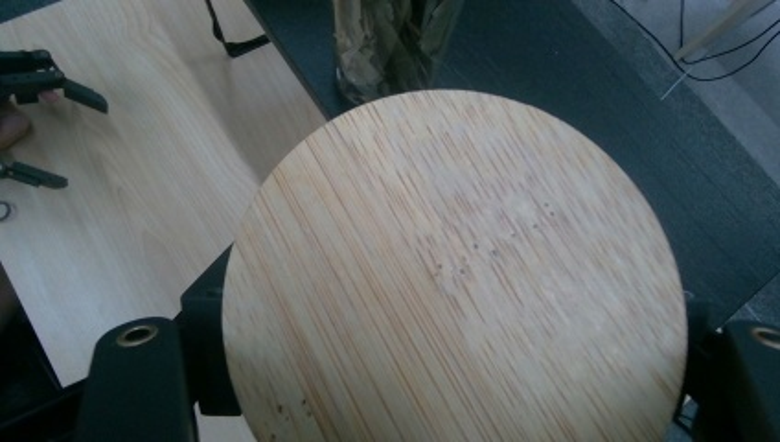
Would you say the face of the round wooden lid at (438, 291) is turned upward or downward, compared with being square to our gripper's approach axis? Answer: upward
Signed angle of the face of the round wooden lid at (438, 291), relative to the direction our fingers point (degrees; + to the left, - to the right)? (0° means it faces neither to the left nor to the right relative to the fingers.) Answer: 1
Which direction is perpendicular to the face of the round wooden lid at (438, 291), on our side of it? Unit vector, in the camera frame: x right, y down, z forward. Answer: (-0.01, -0.19, -0.98)
